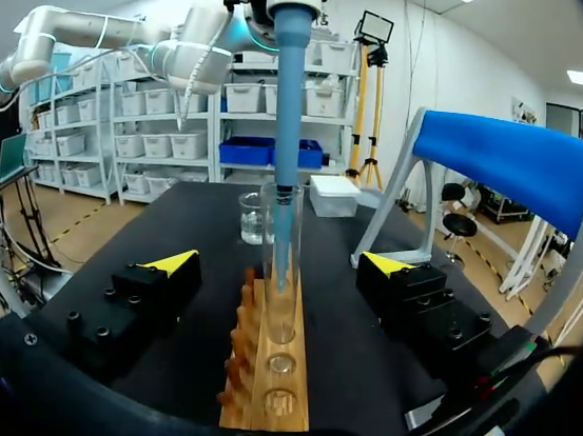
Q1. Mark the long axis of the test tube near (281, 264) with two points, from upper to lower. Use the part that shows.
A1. (282, 183) and (280, 343)

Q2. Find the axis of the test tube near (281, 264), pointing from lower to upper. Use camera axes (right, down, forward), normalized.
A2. (0.02, -0.90, -0.43)

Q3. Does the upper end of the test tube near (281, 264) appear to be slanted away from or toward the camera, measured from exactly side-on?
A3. toward the camera

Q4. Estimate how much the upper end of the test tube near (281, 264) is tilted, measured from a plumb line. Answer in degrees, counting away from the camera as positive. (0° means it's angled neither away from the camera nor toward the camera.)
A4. 3

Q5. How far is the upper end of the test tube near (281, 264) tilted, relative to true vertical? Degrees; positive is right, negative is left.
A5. -2

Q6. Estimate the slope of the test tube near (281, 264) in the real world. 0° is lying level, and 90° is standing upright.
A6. 87 deg

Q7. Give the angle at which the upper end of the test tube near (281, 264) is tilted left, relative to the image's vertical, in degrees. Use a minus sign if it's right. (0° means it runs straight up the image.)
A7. -1

